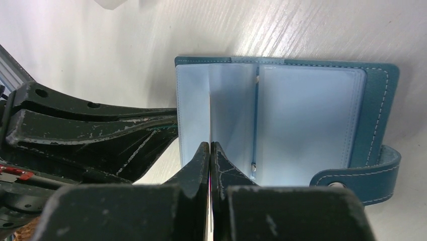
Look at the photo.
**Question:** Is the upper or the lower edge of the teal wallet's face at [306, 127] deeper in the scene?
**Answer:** The lower edge

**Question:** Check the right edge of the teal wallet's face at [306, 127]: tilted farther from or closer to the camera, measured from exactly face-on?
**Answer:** Closer

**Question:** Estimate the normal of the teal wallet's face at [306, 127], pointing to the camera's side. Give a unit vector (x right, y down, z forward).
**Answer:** (-0.57, 0.27, -0.77)

